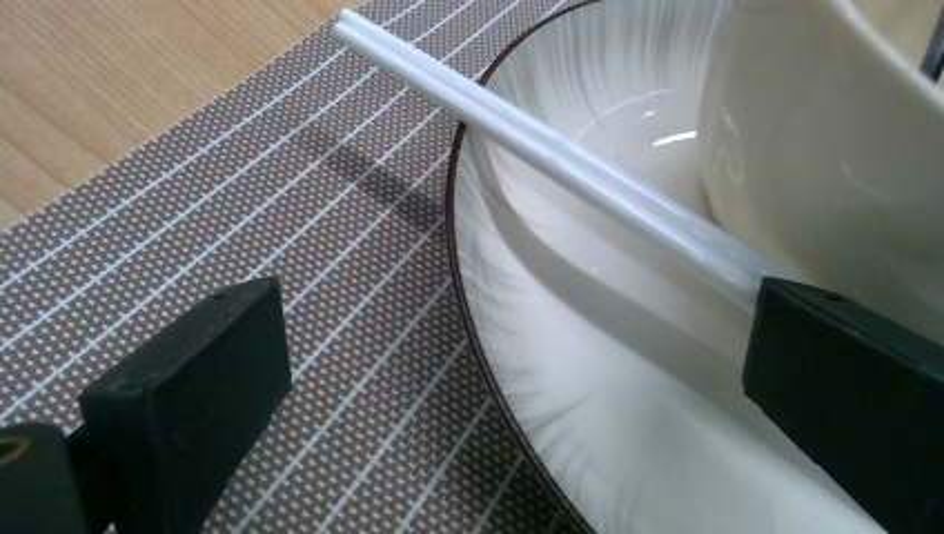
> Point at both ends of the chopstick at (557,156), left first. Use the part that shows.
(337,20) and (784,297)
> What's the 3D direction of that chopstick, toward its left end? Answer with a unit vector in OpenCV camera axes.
x=-0.82, y=-0.56, z=0.15
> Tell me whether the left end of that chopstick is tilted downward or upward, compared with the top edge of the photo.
up
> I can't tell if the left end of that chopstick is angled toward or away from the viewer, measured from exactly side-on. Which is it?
away
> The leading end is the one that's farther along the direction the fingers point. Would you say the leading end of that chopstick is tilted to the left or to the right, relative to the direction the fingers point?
left
